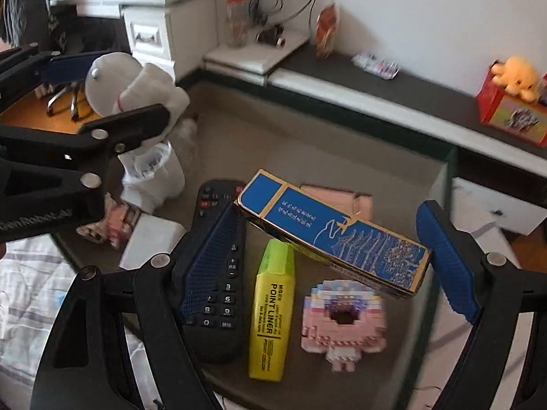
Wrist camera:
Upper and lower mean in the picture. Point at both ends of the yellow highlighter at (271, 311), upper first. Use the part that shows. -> (280, 240) and (265, 381)
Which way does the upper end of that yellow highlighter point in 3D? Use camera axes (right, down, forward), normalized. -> x=0.15, y=-0.87, z=0.48
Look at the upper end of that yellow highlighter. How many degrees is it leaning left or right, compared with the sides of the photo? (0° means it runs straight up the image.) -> right by 6°
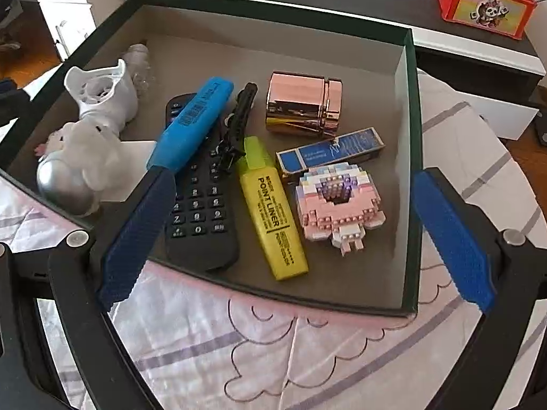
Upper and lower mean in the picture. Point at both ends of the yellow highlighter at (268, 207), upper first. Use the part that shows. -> (246, 137) and (292, 277)
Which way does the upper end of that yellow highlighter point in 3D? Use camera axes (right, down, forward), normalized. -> x=-0.29, y=-0.90, z=0.33
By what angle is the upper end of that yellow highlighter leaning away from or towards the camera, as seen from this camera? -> away by 20°
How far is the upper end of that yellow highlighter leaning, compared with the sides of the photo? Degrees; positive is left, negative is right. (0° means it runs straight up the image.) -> 18
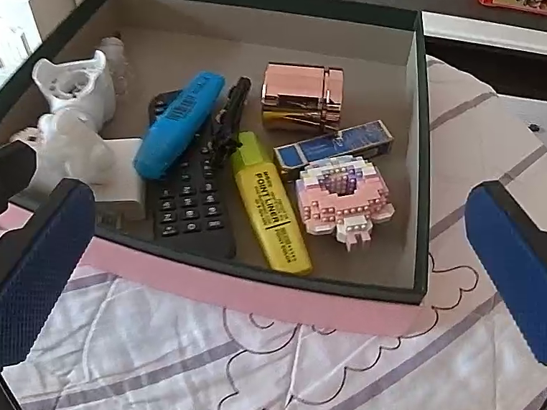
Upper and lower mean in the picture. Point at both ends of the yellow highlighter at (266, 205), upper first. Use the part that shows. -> (239, 132) and (295, 278)
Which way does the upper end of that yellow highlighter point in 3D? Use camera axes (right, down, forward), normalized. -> x=-0.32, y=-0.83, z=0.45
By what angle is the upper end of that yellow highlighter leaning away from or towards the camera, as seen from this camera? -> away by 28°
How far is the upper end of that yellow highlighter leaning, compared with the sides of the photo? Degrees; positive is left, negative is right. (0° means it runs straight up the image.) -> 21
